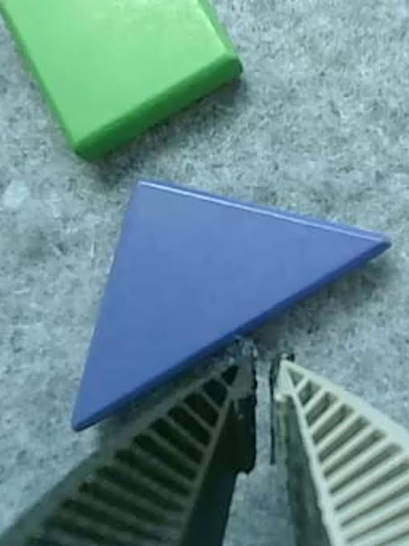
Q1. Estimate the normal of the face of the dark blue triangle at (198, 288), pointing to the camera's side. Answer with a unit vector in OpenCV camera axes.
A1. (-0.22, -0.09, -0.97)

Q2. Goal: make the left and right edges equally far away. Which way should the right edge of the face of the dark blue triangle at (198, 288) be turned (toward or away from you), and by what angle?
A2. turn it 13° away from me

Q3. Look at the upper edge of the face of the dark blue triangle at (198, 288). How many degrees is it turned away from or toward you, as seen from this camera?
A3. 4° away

